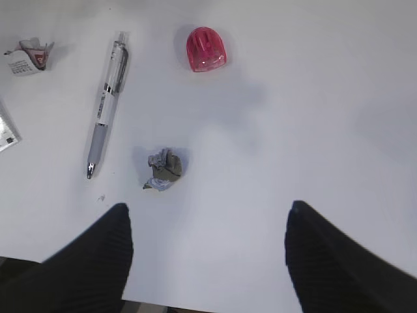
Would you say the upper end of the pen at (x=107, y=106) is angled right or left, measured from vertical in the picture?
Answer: Right
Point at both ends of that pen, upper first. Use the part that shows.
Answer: (x=126, y=33) and (x=87, y=178)
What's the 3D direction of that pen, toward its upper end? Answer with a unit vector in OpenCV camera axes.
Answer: [0.24, -0.97, 0.00]
